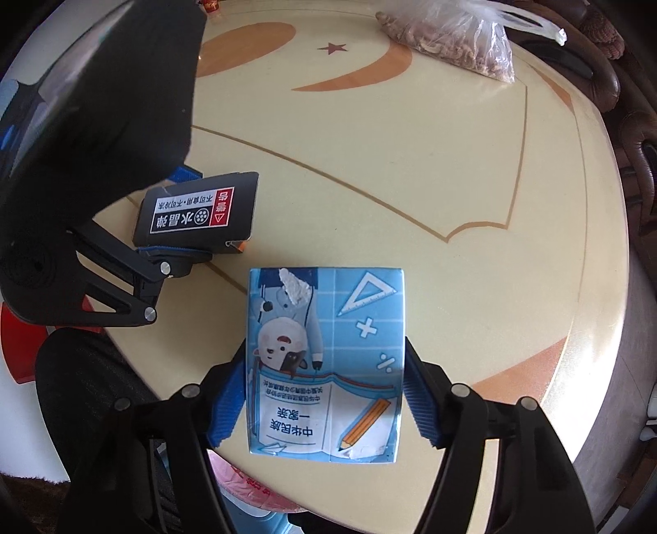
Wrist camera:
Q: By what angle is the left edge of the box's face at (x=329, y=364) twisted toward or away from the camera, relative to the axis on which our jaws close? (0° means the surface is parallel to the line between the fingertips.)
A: away by 5°
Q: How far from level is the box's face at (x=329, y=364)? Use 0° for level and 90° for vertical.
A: 0°
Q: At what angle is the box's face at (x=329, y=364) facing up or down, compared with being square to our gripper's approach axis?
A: up by 26°
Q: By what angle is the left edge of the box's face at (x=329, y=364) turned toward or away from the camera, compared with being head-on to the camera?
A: away by 4°
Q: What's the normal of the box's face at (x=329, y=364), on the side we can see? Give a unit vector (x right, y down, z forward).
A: [-0.08, -0.24, -0.97]
